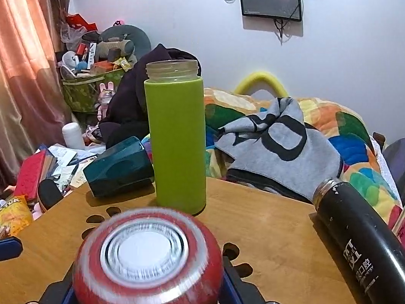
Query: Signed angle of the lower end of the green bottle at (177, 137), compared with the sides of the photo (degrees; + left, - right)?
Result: -3
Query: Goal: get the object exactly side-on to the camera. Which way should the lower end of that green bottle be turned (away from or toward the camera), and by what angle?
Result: turn it toward the camera by 23 degrees
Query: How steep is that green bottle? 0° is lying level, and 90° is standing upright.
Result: 89 degrees
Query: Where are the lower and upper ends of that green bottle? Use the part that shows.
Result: (180, 215) and (171, 60)
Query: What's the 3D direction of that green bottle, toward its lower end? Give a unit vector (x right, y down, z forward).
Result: (-0.01, 0.91, 0.40)
